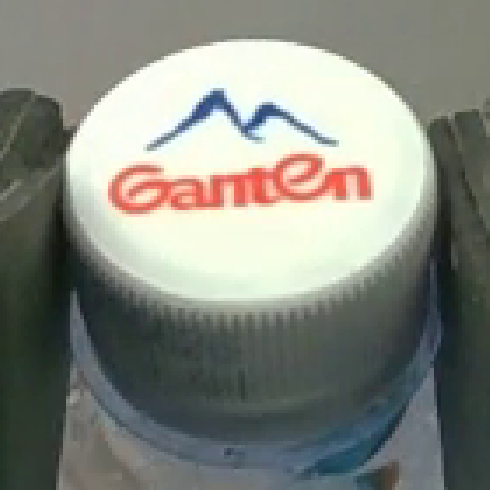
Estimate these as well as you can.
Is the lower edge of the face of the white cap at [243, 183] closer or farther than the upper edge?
Closer
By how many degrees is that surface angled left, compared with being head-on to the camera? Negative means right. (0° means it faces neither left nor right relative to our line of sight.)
8
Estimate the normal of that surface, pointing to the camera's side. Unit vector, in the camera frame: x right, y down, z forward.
x=-0.11, y=-0.55, z=-0.83
